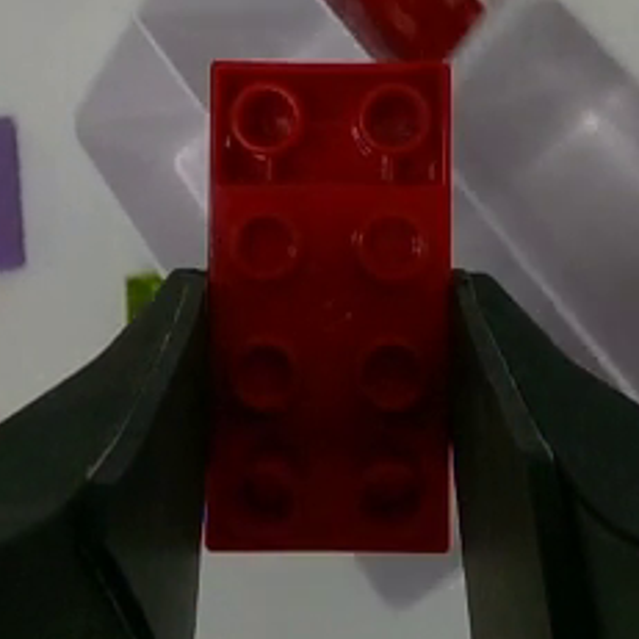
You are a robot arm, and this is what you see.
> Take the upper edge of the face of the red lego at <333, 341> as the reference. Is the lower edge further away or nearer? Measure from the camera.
Further away
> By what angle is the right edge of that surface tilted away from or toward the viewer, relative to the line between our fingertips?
1° away from the viewer
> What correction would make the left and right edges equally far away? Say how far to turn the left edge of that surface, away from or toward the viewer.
0°
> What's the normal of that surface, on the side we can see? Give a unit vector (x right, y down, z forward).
(-0.01, 0.15, -0.99)
